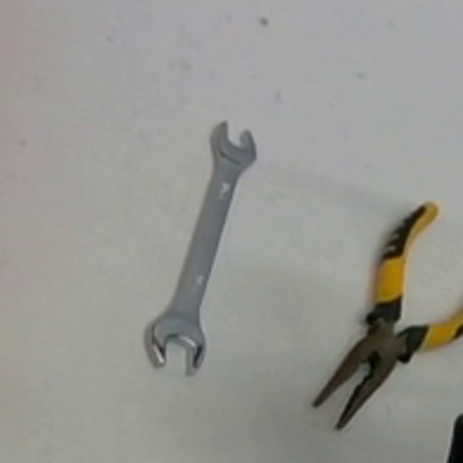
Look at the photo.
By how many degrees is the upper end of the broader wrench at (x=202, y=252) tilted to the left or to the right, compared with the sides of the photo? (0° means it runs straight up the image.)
To the right by 16 degrees
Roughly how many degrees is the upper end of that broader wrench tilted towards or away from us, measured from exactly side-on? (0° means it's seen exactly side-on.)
Away from us by 37 degrees
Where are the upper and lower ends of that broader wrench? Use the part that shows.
(x=239, y=127) and (x=167, y=370)
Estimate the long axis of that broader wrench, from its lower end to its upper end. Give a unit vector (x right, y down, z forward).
x=0.22, y=-0.75, z=0.62
